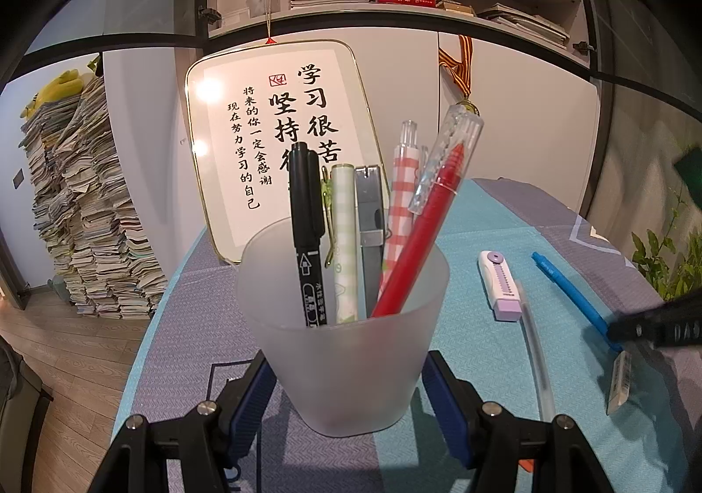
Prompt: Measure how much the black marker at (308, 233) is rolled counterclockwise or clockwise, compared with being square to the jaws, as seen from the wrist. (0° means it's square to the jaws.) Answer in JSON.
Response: {"direction": "counterclockwise", "degrees": 3}

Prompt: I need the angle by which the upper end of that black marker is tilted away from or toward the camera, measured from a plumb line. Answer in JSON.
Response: {"direction": "away", "degrees": 26}

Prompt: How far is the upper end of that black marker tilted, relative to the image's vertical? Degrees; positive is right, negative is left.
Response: -3

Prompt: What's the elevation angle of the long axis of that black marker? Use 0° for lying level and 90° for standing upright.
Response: 64 degrees.

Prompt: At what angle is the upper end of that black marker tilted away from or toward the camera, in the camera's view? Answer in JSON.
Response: {"direction": "toward", "degrees": 4}

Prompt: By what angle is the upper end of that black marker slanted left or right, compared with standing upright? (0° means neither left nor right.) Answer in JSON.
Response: {"direction": "right", "degrees": 6}

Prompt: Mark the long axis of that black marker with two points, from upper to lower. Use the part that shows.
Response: (304, 141) and (315, 326)

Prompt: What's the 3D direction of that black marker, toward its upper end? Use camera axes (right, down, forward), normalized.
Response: (-0.04, -0.99, -0.12)

